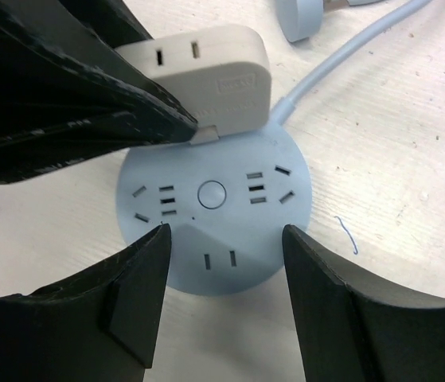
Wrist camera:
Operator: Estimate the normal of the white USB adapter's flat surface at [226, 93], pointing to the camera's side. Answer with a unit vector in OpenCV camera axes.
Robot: (0.15, 0.93, -0.33)
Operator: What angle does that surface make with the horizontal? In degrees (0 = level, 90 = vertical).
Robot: 83 deg
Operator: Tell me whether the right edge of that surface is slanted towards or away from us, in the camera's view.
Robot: away
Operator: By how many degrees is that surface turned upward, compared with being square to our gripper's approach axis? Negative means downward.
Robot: -21
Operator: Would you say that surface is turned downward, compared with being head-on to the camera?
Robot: yes
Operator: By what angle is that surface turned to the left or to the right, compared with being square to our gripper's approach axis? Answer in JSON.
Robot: {"direction": "right", "degrees": 10}
